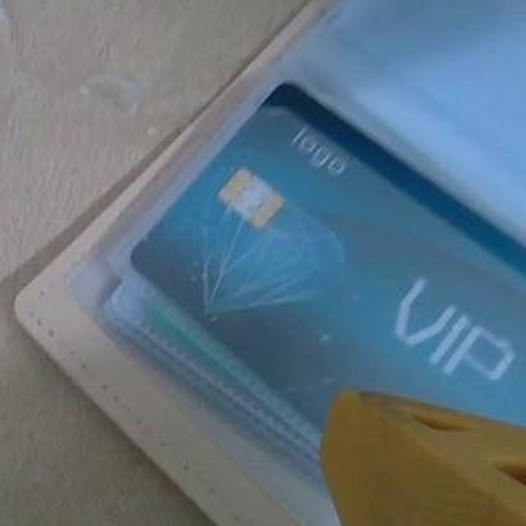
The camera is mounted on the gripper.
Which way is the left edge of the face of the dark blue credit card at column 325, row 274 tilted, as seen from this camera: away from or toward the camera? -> Toward the camera
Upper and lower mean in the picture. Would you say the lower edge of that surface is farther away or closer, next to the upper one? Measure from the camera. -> Closer
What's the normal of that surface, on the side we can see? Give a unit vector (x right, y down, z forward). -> [0.32, -0.18, -0.93]
